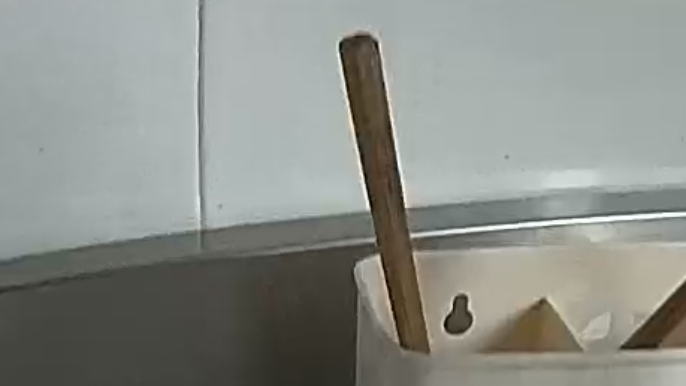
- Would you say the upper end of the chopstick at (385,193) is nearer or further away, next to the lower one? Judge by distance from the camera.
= Nearer
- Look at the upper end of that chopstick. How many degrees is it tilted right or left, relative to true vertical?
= Left by 11 degrees
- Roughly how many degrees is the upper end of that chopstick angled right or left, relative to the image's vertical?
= Left by 10 degrees
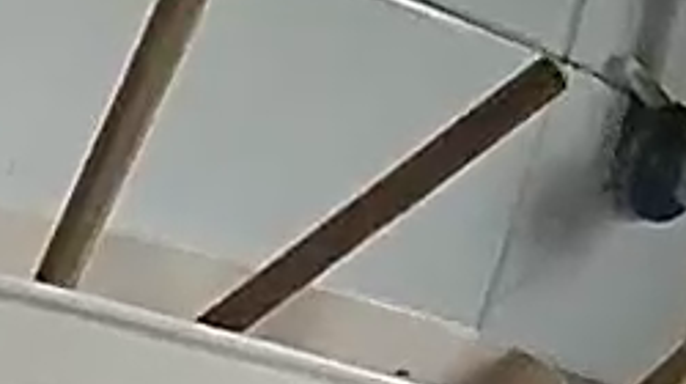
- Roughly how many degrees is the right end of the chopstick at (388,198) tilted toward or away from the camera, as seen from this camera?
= Toward the camera by 7 degrees
